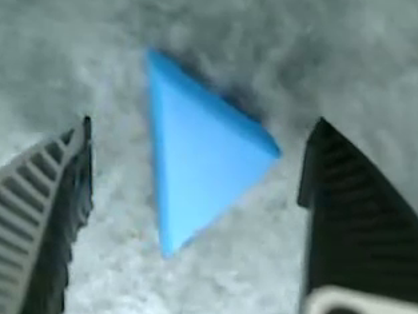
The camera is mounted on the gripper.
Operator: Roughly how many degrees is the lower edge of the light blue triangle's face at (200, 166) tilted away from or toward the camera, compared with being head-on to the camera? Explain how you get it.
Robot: Normal (right, down, forward): x=0.10, y=0.61, z=-0.79
Result: Away by 38°.
